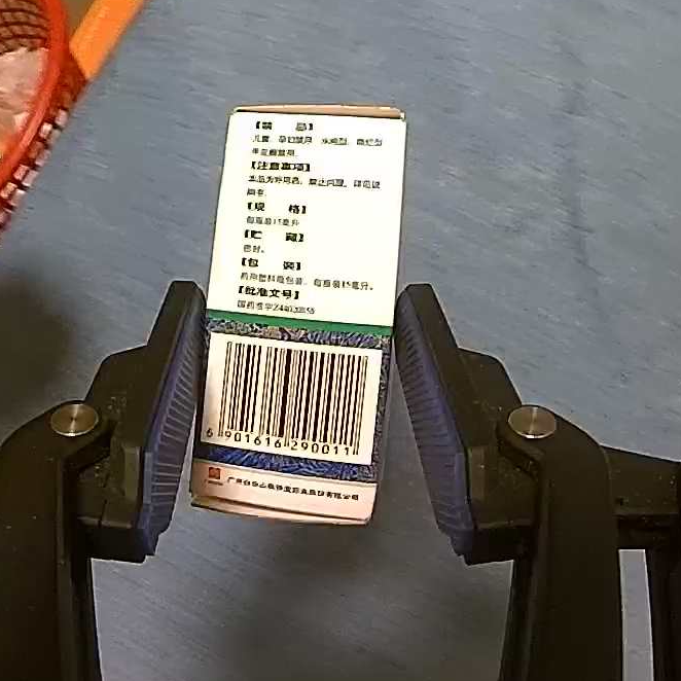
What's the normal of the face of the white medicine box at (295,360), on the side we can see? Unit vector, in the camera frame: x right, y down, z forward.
(-0.08, 0.02, -1.00)
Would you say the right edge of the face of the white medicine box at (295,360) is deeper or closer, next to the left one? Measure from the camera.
closer
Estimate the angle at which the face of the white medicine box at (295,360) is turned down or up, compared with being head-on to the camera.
down by 3 degrees
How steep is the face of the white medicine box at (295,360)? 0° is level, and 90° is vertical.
11 degrees
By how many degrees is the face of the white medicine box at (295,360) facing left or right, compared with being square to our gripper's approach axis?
left by 11 degrees
